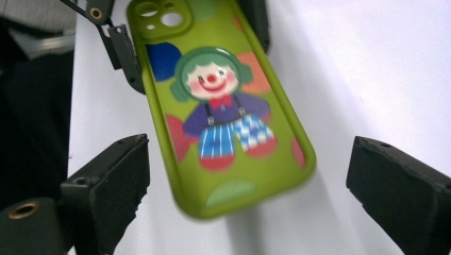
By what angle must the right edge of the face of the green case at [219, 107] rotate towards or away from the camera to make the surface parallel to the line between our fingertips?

Turn it 1 degree towards the camera

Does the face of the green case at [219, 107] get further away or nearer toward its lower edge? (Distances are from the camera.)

Nearer

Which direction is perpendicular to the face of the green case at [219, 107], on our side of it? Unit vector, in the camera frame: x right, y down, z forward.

x=0.03, y=-0.37, z=-0.93

